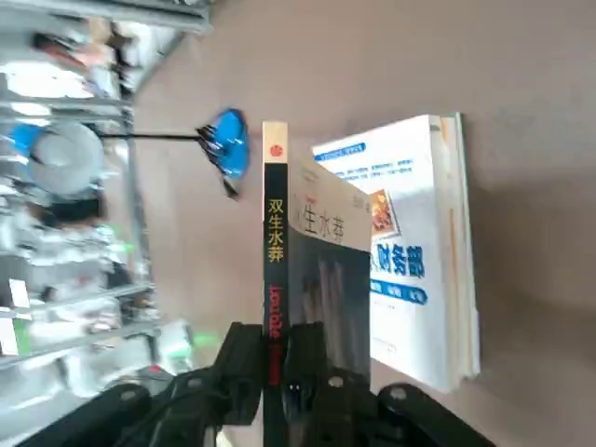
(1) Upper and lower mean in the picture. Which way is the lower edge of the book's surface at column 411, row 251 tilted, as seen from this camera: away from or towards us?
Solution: away
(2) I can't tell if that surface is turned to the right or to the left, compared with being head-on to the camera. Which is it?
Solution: left
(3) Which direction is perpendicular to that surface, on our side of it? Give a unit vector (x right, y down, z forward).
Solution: x=-0.85, y=0.14, z=-0.51
